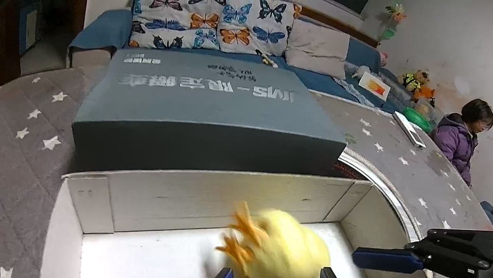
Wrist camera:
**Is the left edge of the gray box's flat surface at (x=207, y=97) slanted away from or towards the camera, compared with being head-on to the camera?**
towards

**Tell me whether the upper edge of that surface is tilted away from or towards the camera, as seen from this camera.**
away

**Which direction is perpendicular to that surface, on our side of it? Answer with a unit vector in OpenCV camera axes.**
(0.28, -0.79, -0.55)

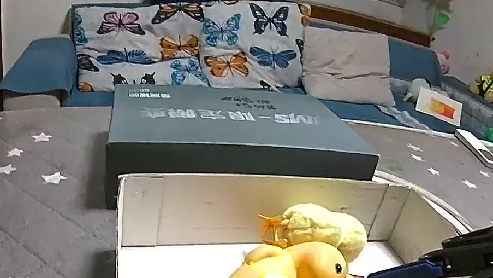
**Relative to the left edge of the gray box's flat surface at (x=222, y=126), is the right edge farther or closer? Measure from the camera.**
farther

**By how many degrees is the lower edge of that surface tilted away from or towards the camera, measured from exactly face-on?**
towards by 69°

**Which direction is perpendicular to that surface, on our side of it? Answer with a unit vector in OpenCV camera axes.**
(0.15, -0.92, -0.37)

